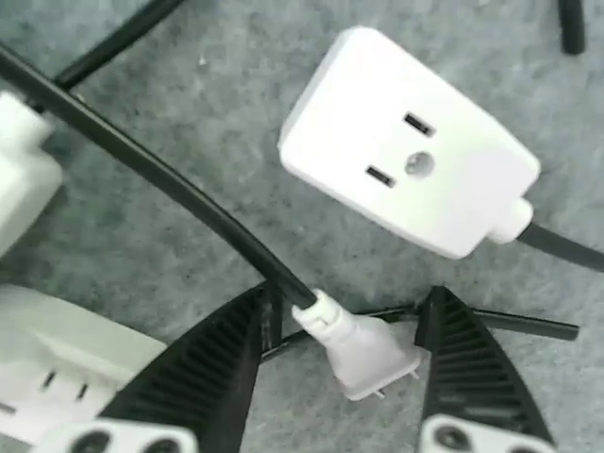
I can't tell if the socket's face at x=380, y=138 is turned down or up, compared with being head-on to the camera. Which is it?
down

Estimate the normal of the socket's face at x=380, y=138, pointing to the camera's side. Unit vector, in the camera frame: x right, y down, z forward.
x=0.04, y=0.44, z=-0.90

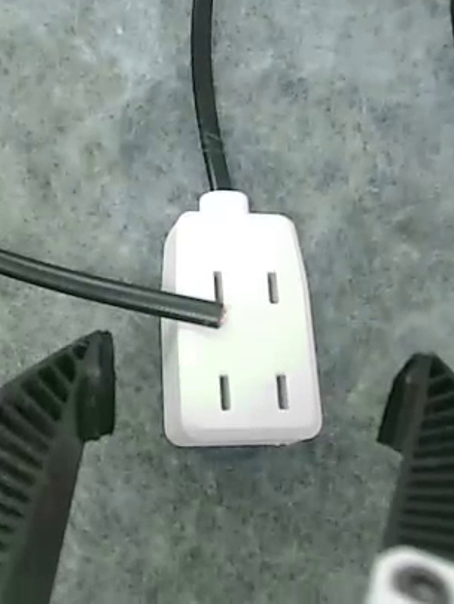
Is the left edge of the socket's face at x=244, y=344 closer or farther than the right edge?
closer

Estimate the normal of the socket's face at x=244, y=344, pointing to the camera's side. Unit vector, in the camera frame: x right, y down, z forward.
x=0.17, y=-0.21, z=-0.96

